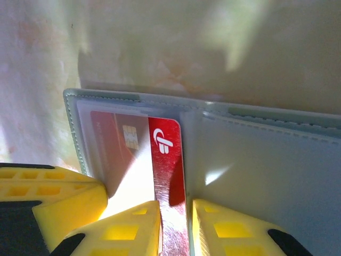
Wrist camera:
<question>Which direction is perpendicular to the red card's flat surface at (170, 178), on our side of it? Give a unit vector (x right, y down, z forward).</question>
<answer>(-0.52, 0.32, -0.79)</answer>
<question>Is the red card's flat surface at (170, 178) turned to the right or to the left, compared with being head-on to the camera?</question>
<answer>Left</answer>
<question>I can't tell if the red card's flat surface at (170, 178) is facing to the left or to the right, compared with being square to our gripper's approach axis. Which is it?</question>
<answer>Left</answer>
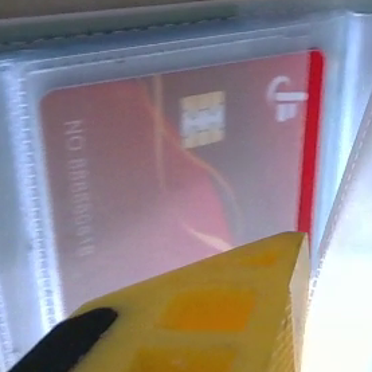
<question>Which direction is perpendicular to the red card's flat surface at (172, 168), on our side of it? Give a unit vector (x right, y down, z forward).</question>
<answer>(0.34, 0.50, -0.80)</answer>
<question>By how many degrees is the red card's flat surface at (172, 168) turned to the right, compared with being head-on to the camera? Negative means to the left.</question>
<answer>21</answer>
